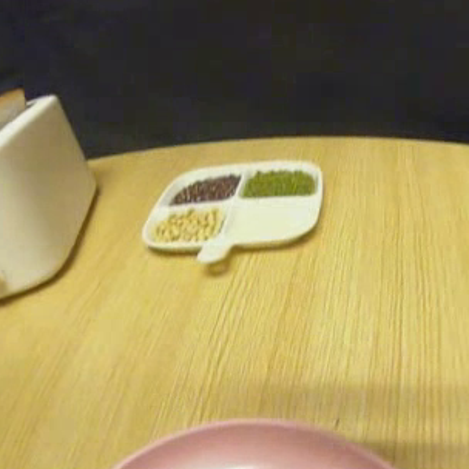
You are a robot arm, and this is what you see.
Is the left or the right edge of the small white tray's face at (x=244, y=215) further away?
the left edge
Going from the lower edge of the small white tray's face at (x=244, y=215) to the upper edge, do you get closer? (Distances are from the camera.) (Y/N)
N
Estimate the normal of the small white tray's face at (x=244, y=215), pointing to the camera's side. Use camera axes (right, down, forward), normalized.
(-0.19, -0.81, -0.56)
